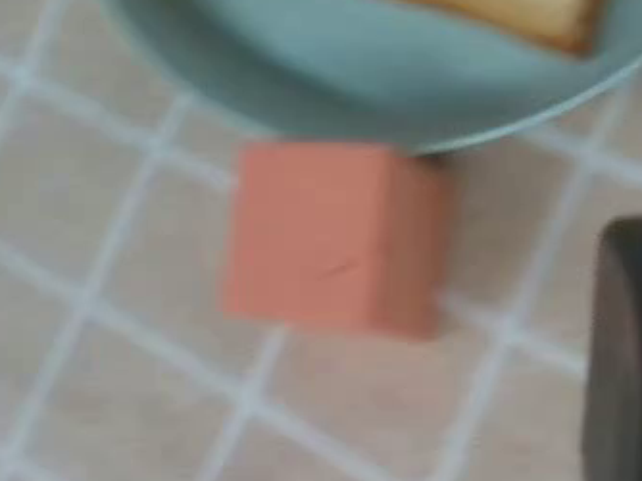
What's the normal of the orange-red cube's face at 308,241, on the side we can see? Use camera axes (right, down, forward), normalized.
(-0.44, -0.14, -0.89)

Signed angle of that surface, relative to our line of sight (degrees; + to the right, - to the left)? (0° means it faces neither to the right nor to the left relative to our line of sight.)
-27

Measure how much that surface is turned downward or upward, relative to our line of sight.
9 degrees upward

